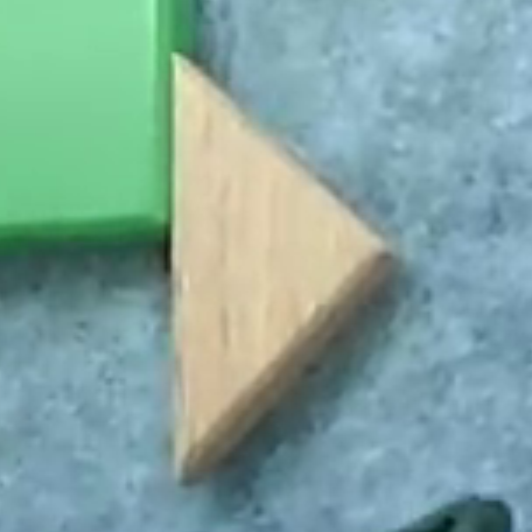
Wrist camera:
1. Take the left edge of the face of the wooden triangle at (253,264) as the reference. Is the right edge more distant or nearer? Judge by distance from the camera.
nearer
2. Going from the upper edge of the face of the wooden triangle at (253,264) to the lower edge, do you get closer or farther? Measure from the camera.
closer
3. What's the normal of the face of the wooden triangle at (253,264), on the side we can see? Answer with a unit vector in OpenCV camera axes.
[-0.37, -0.14, -0.92]
